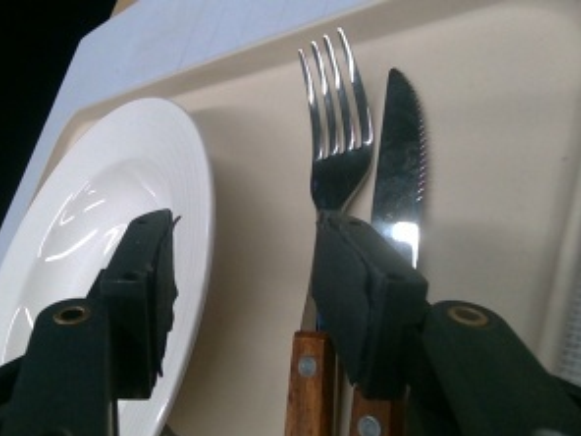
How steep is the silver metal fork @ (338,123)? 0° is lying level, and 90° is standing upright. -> 3 degrees
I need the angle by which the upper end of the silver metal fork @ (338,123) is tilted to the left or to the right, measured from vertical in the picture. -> To the left by 1 degree
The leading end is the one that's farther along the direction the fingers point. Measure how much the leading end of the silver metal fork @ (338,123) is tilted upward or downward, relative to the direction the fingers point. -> Upward by 52 degrees
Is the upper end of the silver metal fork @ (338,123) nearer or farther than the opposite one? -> Farther
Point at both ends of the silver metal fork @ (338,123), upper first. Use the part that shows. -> (337,28) and (339,211)
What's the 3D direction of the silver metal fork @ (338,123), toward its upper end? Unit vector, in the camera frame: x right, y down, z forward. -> [0.03, -0.92, 0.39]
